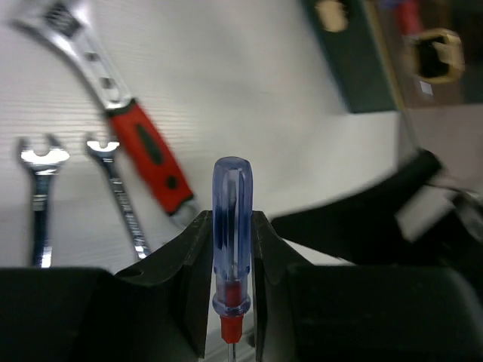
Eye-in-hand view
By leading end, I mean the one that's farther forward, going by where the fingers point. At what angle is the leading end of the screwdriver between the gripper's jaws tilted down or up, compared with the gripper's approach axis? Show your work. Ends: upper (232,157); lower (231,361)
Axis, lower to upper (right, down, forward): [0.01, -0.96, -0.29]
Fingers: [0.00, -0.77, 0.64]
Result: up by 57 degrees
